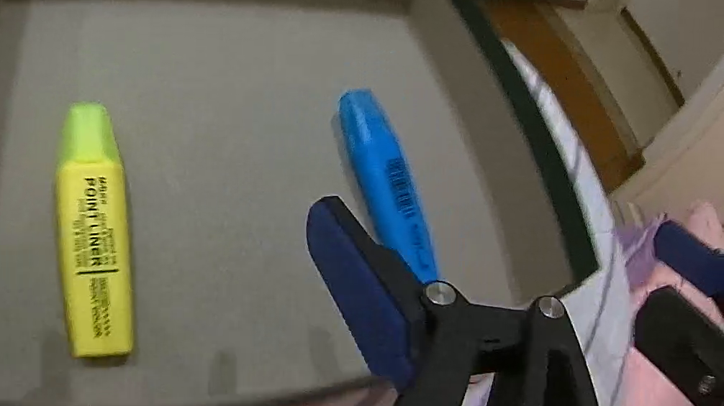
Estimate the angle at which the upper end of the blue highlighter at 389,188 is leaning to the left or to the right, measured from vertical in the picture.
22 degrees left
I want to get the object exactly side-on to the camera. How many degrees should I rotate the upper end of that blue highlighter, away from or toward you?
Turn it 10 degrees toward me
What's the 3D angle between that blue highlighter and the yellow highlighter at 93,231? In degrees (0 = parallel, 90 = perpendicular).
6 degrees
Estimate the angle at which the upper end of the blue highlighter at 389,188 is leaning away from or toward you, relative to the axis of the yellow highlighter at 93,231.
3 degrees toward
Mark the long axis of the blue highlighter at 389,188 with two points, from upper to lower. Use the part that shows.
346,92 and 425,285
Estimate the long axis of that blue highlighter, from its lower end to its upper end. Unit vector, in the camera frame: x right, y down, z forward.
x=-0.38, y=-0.91, z=0.15
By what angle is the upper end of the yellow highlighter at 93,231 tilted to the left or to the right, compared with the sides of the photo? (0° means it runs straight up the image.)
3 degrees left
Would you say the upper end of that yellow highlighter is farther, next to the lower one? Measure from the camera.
Yes
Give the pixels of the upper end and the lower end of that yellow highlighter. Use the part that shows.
87,103 and 102,357
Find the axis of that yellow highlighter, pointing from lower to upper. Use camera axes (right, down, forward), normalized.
x=-0.29, y=-0.94, z=0.20
